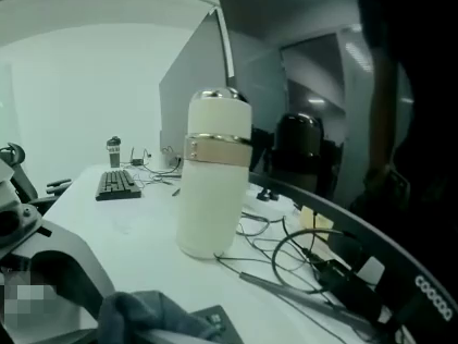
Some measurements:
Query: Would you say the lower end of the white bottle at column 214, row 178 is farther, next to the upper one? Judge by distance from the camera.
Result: Yes
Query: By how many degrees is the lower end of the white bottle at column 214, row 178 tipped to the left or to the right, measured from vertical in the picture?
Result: To the left by 5°
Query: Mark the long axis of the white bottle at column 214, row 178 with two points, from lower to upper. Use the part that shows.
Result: column 201, row 258 and column 216, row 88
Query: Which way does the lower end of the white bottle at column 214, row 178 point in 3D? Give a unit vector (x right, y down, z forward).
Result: (-0.11, 0.99, 0.10)
